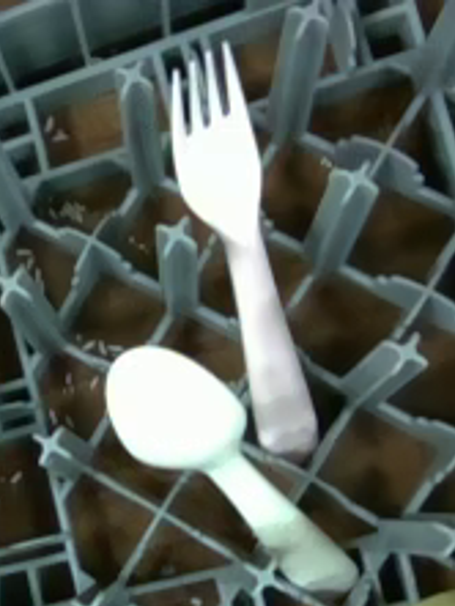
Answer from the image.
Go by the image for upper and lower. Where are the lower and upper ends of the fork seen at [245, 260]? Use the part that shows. [296, 455] and [190, 53]
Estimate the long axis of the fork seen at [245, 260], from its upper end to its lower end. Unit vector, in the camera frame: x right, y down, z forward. (0.26, 0.88, 0.40)
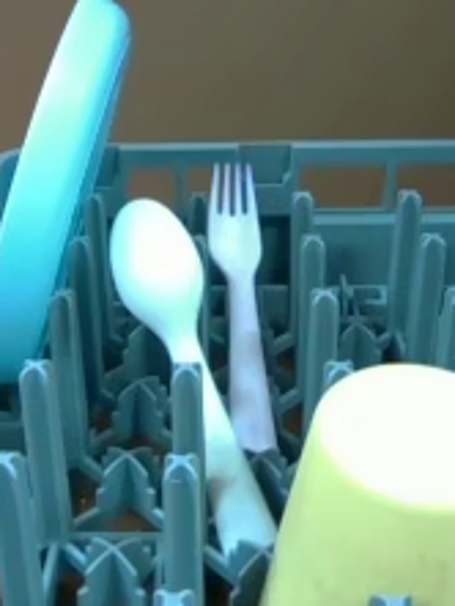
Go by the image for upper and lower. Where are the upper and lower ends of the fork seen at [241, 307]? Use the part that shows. [229, 164] and [253, 452]
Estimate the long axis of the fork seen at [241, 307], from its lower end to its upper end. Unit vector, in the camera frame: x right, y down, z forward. (-0.07, -0.90, 0.42)
